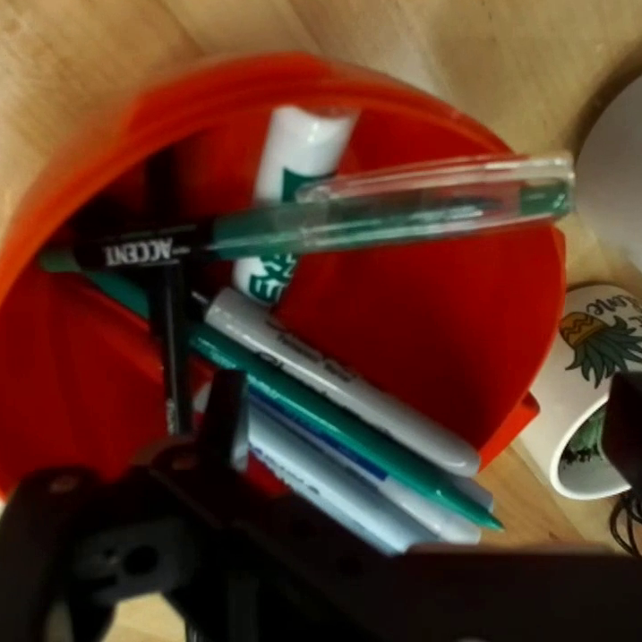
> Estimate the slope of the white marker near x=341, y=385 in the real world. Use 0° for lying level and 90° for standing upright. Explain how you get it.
Ends: left x=212, y=301; right x=476, y=472
Axis, right to left (right, down, forward): (-0.84, -0.54, 0.00)
Up: (0.31, 0.61, -0.73)
Result: 36°
